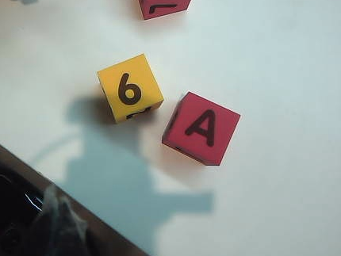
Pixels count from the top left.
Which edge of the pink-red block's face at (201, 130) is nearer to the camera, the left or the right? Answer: the left edge
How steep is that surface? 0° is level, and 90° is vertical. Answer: 1°
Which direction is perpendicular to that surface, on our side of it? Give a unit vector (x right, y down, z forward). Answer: x=0.12, y=-0.09, z=-0.99
